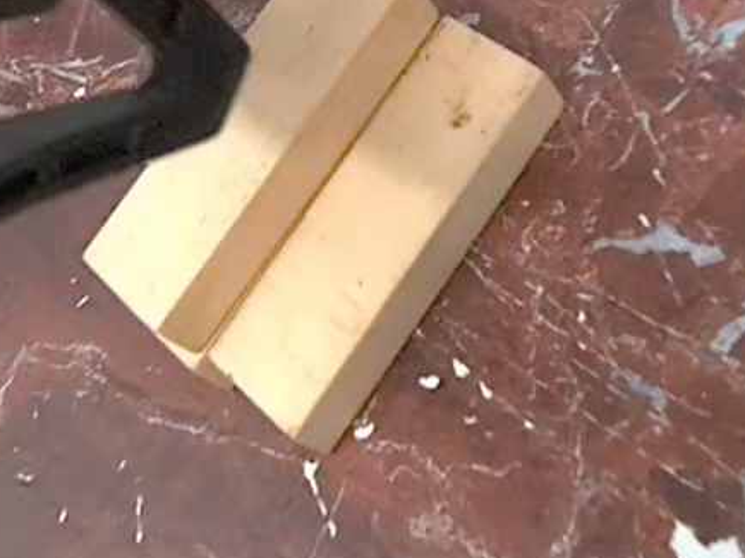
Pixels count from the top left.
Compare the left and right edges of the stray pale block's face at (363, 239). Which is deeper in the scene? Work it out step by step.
Normal (right, down, forward): x=-0.41, y=-0.31, z=-0.86
Result: left
